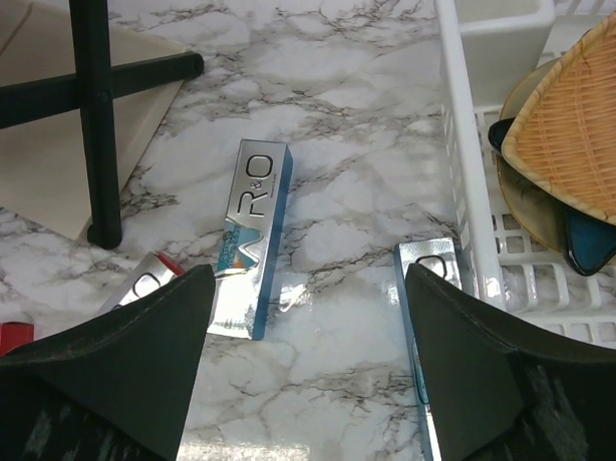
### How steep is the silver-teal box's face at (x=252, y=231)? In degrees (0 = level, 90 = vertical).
1°

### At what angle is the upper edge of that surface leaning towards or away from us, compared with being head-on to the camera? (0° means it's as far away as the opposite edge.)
15° away

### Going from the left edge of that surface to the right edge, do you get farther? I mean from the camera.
no

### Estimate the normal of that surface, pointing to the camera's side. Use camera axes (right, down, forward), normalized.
(-0.17, -0.25, -0.96)

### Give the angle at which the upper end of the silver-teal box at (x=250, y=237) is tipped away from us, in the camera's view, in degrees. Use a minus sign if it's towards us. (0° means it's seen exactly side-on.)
12

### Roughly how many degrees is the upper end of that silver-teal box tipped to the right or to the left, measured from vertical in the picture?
8° right

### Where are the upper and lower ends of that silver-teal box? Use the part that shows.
(x=263, y=139) and (x=237, y=338)

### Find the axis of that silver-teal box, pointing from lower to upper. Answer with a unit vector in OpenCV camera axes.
(0.09, -0.97, 0.23)

